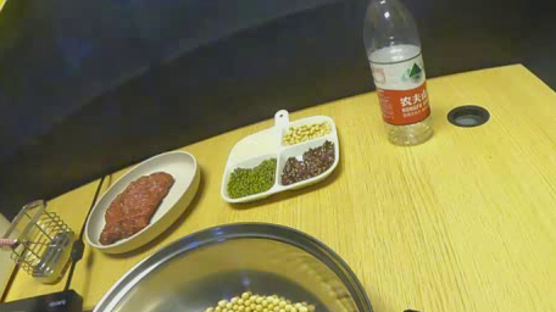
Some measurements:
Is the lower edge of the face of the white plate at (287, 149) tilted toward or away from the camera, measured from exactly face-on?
toward the camera
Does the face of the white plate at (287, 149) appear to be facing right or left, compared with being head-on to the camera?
left
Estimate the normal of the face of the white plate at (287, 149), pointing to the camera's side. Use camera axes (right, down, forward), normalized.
x=-0.38, y=-0.77, z=-0.51
